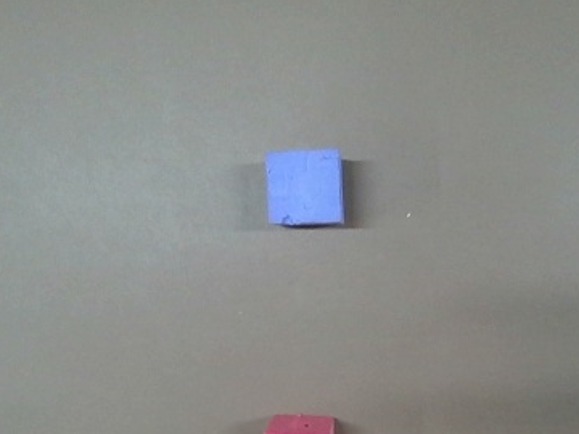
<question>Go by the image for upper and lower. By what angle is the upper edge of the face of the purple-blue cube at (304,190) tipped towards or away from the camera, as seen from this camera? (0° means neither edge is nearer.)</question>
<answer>away by 3 degrees</answer>
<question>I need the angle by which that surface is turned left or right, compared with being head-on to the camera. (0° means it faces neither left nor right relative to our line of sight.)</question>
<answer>left by 4 degrees</answer>
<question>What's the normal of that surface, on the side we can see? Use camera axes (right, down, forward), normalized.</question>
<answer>x=-0.10, y=-0.01, z=-0.99</answer>
